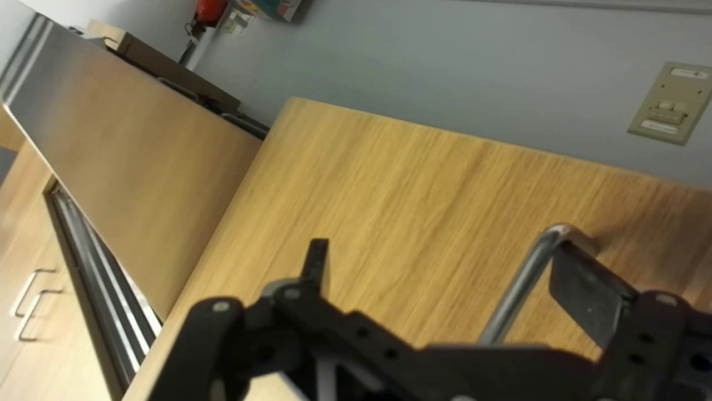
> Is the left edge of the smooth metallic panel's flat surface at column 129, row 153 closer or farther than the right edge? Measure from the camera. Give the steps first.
Normal (right, down, forward): [0.62, 0.32, -0.72]
Result: Closer.
